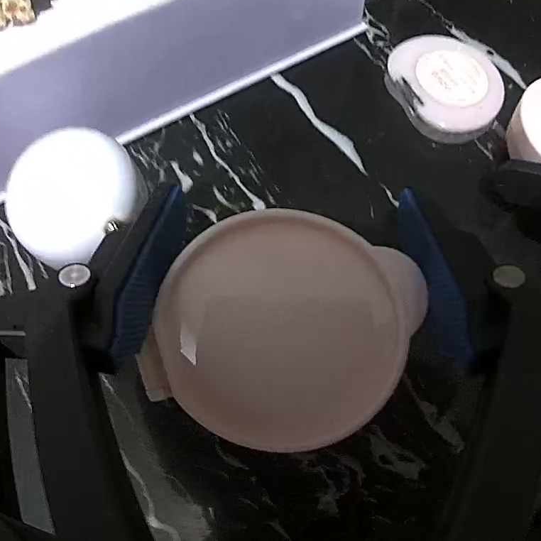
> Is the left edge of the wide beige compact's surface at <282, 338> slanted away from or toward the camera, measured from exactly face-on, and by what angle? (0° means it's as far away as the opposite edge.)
4° away.
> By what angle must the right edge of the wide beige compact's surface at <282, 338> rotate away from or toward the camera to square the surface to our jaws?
Turn it 3° away from the camera.
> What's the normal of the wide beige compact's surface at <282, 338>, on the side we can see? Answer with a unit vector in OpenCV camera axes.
x=-0.09, y=-0.21, z=-0.97
